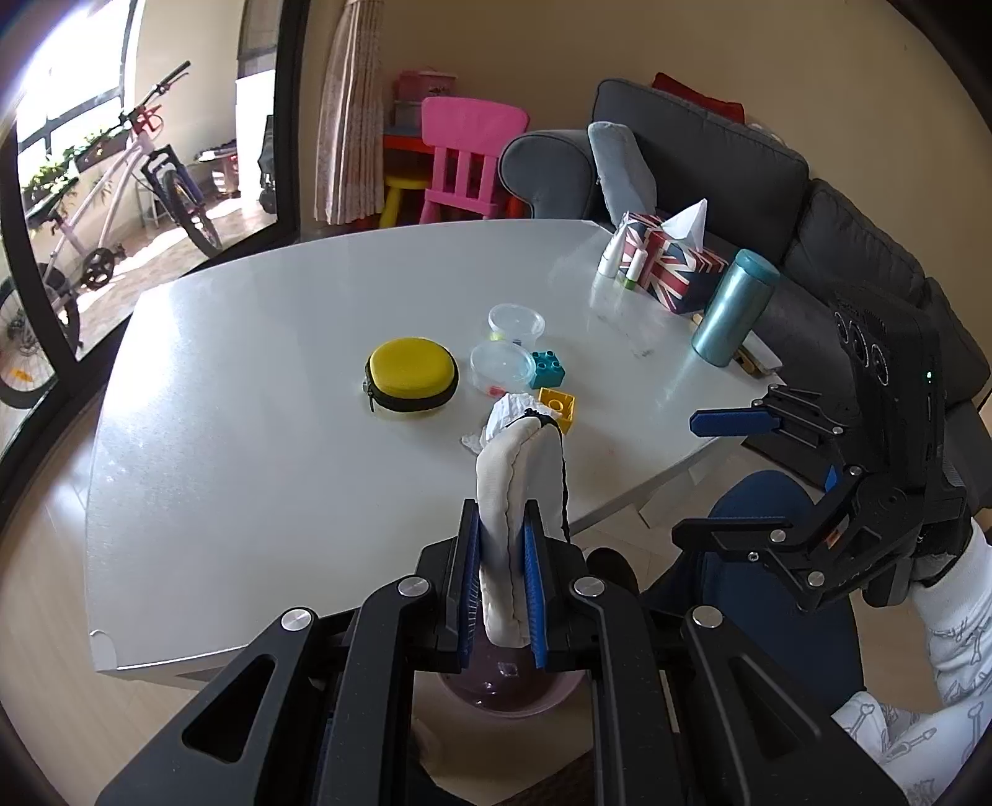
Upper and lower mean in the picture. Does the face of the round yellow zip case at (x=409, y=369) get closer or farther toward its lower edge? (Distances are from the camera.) closer
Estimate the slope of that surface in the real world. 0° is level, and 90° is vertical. 2°
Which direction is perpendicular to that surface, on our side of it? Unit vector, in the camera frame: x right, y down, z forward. (0.20, -0.64, -0.74)
